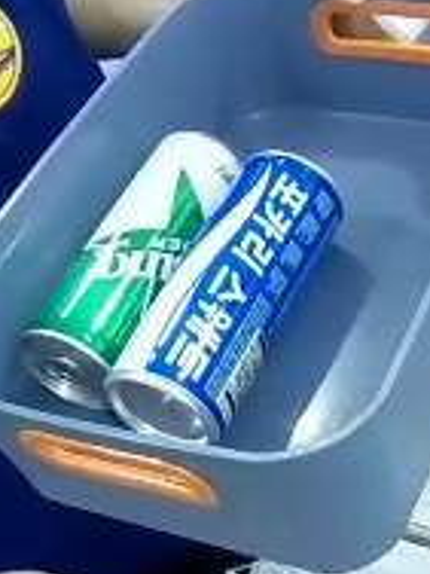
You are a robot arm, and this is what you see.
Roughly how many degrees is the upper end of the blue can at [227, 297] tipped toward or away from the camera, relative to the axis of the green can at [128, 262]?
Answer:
away by 3 degrees
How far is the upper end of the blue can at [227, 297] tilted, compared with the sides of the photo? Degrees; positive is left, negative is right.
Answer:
-33
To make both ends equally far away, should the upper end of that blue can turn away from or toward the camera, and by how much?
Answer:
turn it toward the camera by 33 degrees
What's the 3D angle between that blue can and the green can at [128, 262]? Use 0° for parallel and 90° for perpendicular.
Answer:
3 degrees
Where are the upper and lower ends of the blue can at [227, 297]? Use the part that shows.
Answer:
[315, 164] and [143, 432]
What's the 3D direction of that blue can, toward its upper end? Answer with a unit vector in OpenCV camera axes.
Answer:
[0.46, -0.71, 0.53]
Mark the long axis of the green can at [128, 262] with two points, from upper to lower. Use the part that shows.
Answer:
[214, 138] and [47, 388]
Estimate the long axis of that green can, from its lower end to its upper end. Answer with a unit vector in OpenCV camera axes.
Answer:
[0.45, -0.74, 0.49]
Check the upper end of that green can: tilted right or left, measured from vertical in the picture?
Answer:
right
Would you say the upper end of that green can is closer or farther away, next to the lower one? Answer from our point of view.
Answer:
farther away
